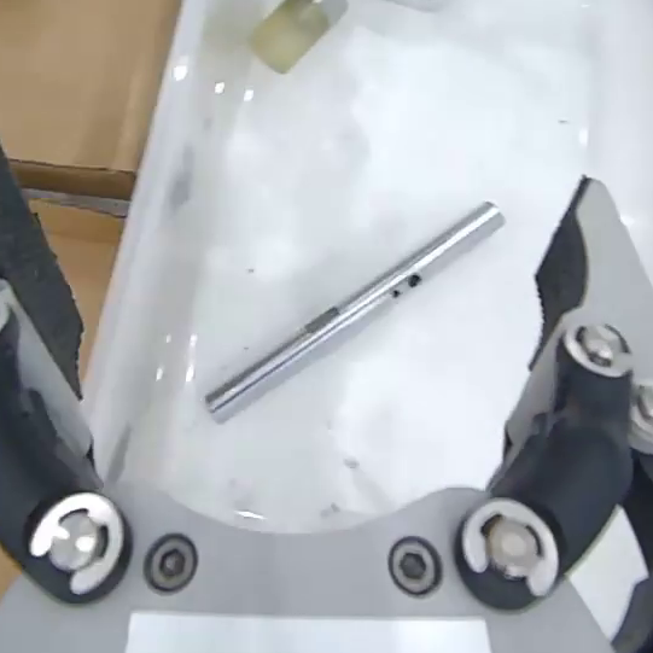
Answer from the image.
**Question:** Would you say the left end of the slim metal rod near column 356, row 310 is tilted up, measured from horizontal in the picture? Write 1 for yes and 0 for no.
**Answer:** 0

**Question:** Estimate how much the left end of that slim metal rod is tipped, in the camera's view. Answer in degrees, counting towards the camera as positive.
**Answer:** 8

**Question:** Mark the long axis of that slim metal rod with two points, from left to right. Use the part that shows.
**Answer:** column 209, row 412 and column 499, row 209

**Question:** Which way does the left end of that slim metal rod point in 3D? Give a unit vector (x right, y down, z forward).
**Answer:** [-0.83, 0.56, -0.06]

